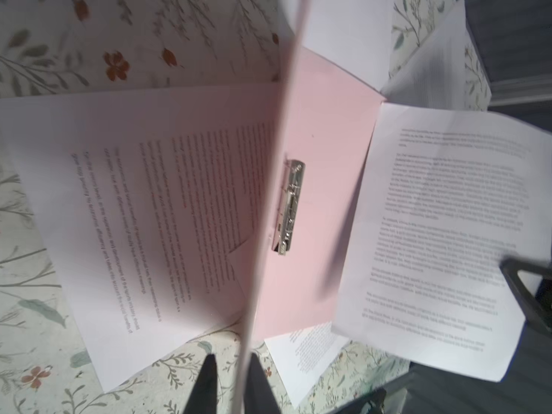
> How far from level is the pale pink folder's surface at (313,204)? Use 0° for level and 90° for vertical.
0 degrees
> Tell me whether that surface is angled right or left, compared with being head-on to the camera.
right
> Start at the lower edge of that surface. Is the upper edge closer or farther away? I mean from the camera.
closer
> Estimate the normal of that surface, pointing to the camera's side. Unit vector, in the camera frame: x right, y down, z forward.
x=0.69, y=0.17, z=-0.70
